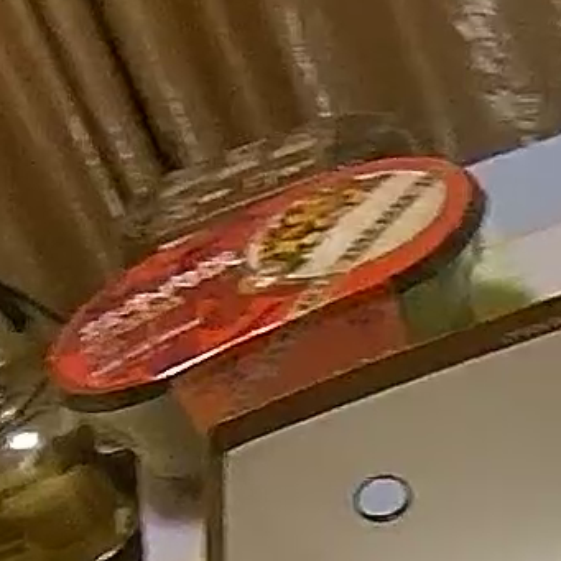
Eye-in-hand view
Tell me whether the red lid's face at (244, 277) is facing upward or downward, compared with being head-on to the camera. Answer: up
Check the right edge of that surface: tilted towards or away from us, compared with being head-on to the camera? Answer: towards
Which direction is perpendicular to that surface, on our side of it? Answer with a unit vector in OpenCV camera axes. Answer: x=-0.36, y=-0.82, z=-0.45
